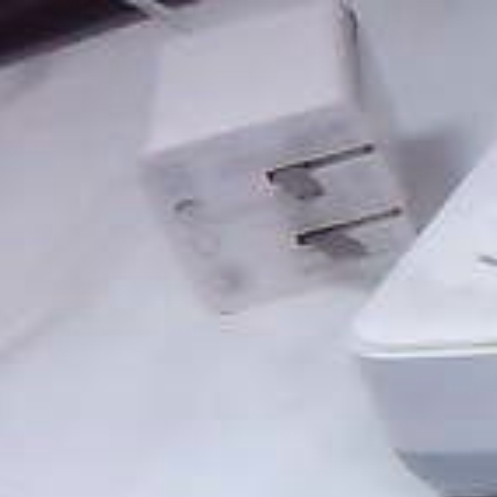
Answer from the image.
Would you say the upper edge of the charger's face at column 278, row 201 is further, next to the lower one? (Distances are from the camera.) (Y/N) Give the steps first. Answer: Normal (right, down, forward): (-0.12, 0.36, -0.92)
Result: N
